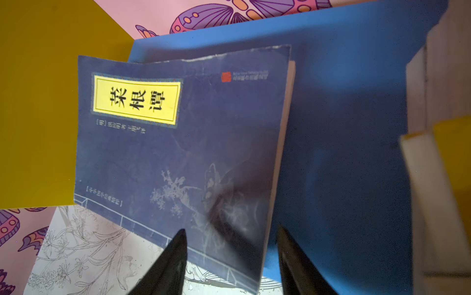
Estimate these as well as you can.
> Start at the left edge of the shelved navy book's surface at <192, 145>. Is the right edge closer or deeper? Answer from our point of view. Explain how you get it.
Normal (right, down, forward): x=-0.35, y=-0.07, z=-0.93
Result: Closer
